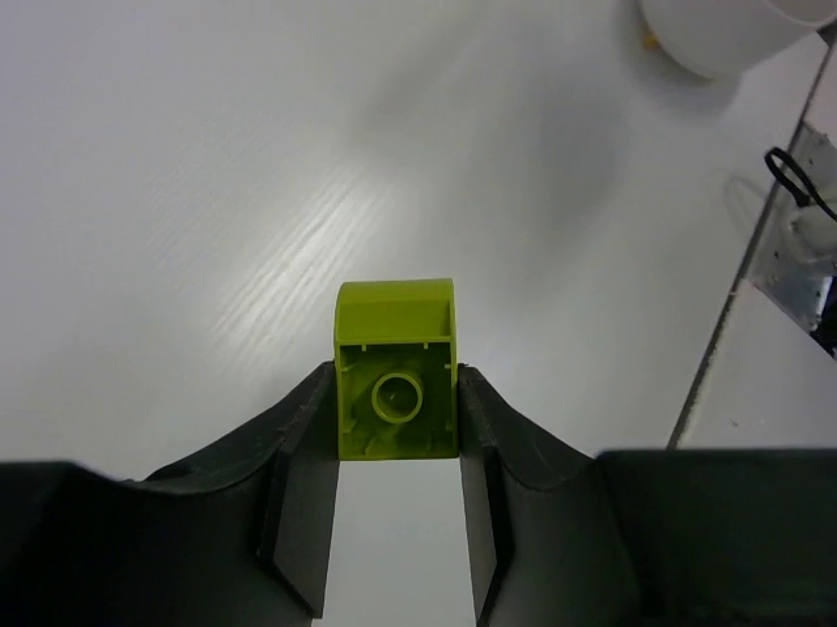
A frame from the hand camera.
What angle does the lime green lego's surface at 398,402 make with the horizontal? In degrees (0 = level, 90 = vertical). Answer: 24 degrees.
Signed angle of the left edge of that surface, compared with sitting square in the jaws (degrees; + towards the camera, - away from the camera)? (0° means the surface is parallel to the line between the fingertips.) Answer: -3
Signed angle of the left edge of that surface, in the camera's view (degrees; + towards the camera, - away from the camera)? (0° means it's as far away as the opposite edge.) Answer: -5
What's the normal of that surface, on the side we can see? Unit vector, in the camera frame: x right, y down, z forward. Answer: [-0.05, -0.07, -1.00]
